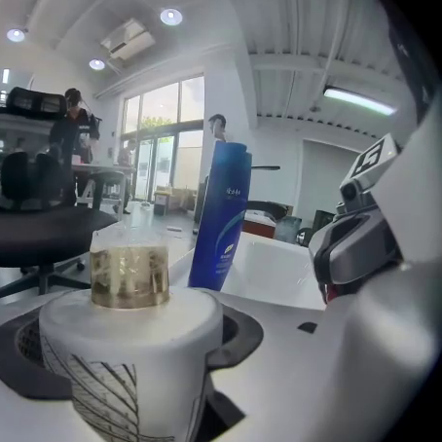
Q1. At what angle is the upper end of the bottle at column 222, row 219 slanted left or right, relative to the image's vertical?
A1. Right by 13 degrees.

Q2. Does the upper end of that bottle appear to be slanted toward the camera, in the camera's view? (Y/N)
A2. Y

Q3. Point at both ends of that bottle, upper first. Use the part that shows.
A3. column 234, row 143 and column 201, row 290

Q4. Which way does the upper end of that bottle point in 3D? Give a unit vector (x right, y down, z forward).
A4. [0.22, -0.96, -0.15]

